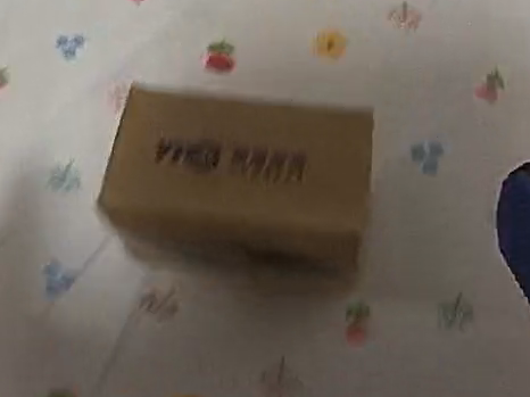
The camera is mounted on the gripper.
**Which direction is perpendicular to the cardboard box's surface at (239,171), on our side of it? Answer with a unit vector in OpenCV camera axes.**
x=-0.06, y=-0.29, z=-0.96

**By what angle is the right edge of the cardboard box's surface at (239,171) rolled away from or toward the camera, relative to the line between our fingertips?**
7 degrees toward the camera

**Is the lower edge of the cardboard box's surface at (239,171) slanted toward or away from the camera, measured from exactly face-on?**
toward the camera

